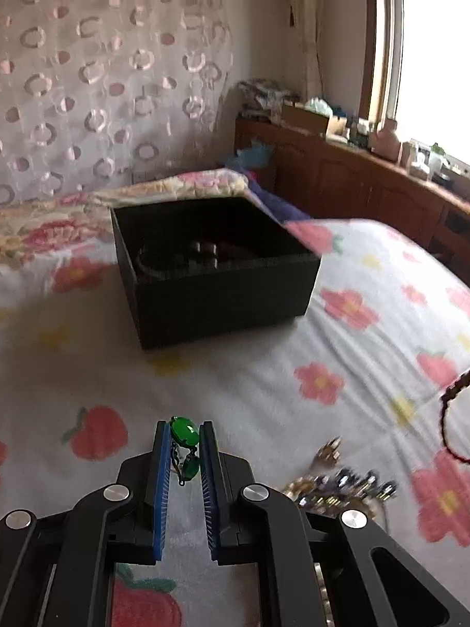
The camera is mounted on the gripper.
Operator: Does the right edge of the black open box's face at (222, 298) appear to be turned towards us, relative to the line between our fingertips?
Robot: no
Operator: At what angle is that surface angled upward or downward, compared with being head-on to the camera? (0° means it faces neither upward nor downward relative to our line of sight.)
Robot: 39° downward
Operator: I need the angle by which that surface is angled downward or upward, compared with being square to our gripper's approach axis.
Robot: 32° downward
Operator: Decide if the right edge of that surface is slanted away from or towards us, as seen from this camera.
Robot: away from us
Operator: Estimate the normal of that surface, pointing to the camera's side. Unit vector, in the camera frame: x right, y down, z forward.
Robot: (0.39, 0.62, -0.68)
